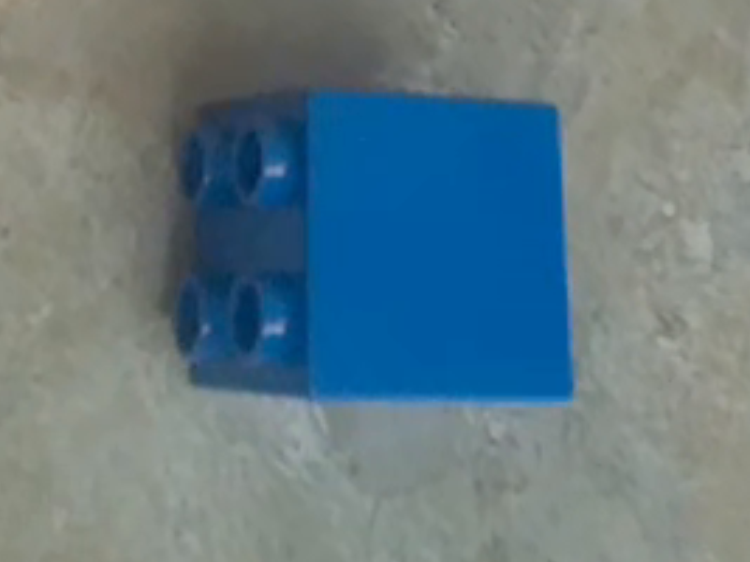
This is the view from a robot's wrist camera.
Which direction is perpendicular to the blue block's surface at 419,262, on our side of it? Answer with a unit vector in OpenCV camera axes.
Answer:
(0.51, -0.01, -0.86)
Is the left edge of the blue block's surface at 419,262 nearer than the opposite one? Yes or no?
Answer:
Yes.
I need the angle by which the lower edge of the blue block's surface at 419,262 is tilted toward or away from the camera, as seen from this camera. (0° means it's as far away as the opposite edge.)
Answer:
1 deg toward the camera.
